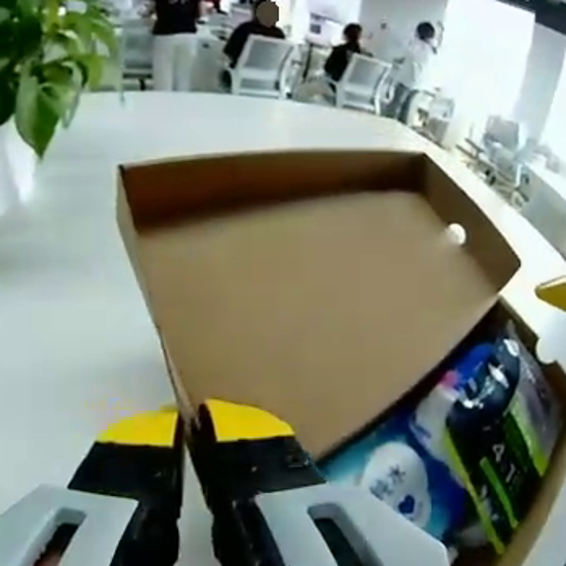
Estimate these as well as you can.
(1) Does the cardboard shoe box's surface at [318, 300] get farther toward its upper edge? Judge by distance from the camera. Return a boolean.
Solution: true
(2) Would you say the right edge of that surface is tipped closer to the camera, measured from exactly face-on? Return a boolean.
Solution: false
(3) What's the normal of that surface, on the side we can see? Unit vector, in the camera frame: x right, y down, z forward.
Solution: x=0.34, y=-0.55, z=-0.76
